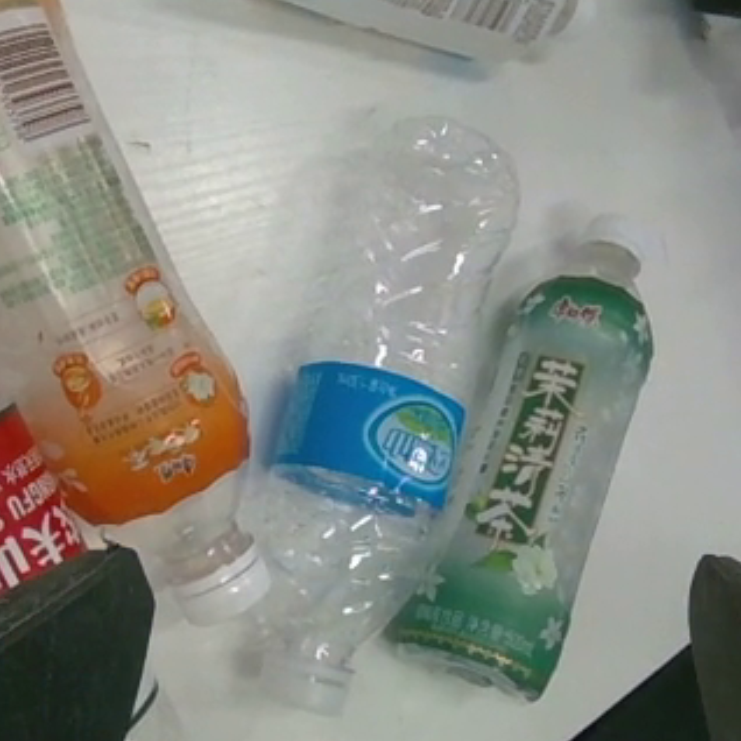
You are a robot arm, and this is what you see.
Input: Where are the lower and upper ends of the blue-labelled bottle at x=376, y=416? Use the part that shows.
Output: x=296, y=707 and x=457, y=123
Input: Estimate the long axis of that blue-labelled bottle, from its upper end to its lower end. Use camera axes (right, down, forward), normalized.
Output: (-0.26, 0.93, -0.27)
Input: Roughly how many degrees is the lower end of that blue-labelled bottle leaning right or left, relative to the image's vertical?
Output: Left by 15 degrees.
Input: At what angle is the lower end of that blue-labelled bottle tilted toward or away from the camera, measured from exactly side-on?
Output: Toward by 14 degrees.
